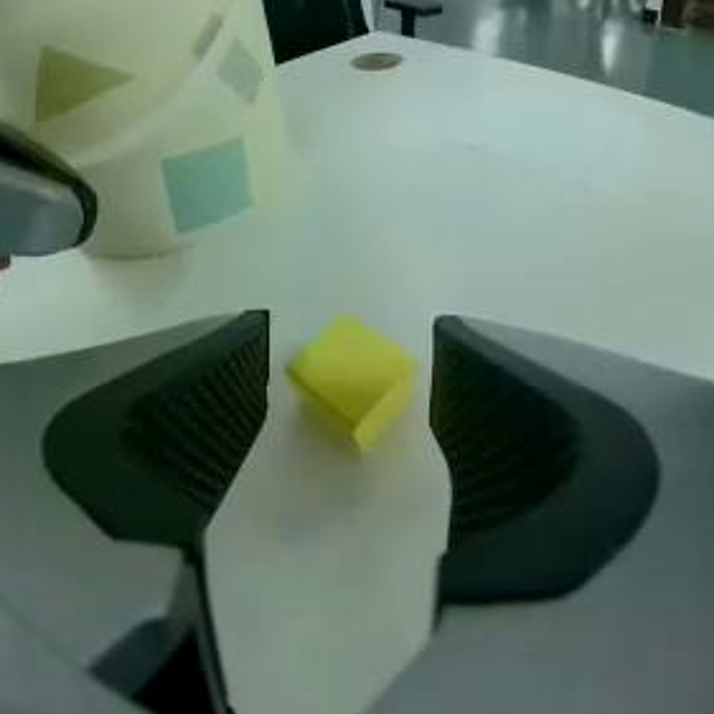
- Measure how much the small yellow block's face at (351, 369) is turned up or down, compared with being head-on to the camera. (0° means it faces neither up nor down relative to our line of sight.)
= up by 24 deg
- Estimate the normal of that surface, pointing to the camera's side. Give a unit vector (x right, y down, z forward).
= [-0.10, -0.44, -0.89]
